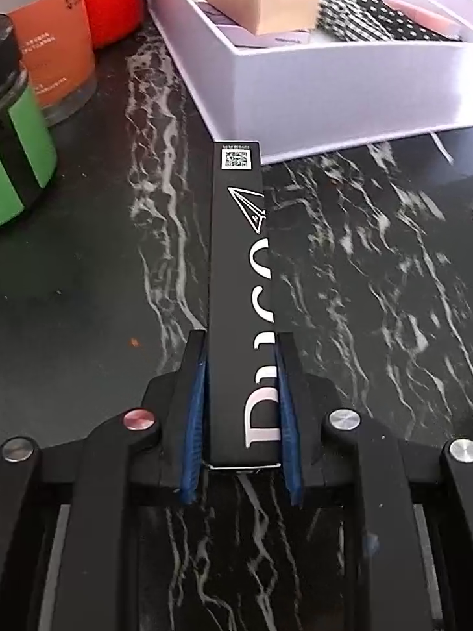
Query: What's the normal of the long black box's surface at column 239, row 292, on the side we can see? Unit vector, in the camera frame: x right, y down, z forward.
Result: (0.00, -0.42, -0.91)
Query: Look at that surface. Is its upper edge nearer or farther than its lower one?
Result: farther
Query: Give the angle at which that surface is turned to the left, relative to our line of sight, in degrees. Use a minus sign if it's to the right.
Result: 0
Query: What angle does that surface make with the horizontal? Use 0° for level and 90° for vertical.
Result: 1°
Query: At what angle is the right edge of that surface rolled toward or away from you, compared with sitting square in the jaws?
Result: toward by 1°
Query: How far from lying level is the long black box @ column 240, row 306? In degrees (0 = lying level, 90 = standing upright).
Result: 1°
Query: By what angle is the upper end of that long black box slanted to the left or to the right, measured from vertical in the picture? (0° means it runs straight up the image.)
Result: left by 1°
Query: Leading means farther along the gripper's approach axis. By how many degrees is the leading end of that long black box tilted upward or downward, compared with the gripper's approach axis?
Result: up by 39°
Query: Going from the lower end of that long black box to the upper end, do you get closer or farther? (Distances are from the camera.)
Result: farther
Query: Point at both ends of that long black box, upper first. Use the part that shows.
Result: column 237, row 142 and column 242, row 468
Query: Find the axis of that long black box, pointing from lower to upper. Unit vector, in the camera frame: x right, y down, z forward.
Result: (-0.01, -0.91, 0.41)
